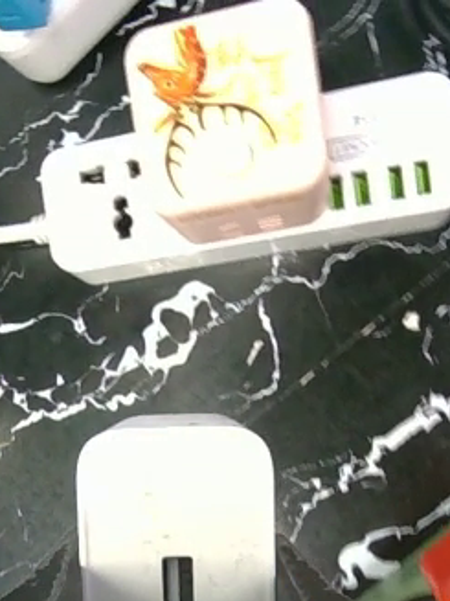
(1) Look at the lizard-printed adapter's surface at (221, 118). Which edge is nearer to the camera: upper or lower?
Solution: the lower edge
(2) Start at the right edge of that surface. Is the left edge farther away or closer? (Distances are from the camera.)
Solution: farther away
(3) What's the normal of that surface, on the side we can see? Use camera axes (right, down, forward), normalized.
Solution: x=-0.15, y=-0.11, z=-0.98
